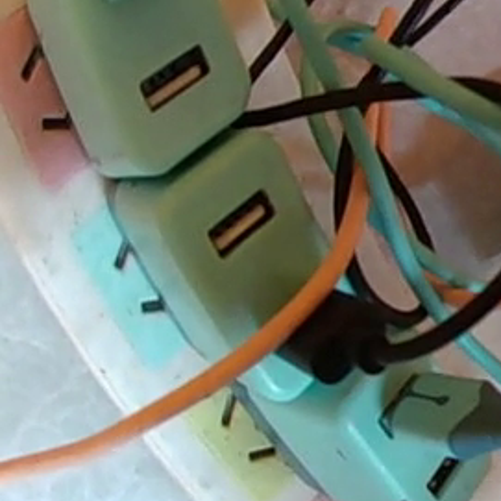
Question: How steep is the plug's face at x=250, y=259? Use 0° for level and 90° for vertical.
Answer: 8°

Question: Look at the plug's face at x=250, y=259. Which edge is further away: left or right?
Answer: the right edge

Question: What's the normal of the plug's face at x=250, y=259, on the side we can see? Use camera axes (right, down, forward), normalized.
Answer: [0.28, 0.02, -0.96]

